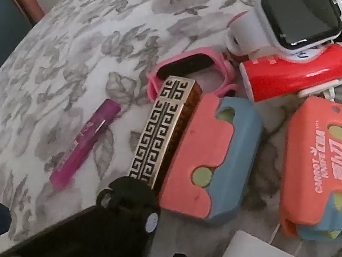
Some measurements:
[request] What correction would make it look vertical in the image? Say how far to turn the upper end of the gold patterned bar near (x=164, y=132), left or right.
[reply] turn it left by 22°
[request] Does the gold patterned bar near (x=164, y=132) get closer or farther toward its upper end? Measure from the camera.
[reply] farther
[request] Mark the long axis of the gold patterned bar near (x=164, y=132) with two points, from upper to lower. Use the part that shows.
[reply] (x=188, y=77) and (x=143, y=188)
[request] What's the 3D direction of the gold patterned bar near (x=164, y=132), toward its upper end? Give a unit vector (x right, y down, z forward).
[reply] x=0.37, y=-0.91, z=0.19
